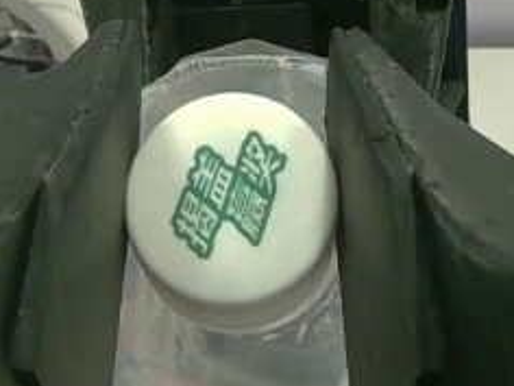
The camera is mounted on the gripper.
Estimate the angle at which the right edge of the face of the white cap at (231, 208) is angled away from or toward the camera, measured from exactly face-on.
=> 5 deg toward the camera
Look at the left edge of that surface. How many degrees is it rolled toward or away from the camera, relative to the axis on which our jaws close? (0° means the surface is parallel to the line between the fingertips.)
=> 4 deg away from the camera
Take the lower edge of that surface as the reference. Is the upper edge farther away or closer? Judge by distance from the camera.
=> Farther away
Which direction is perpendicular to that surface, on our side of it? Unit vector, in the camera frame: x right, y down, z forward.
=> (-0.05, -0.19, -0.98)
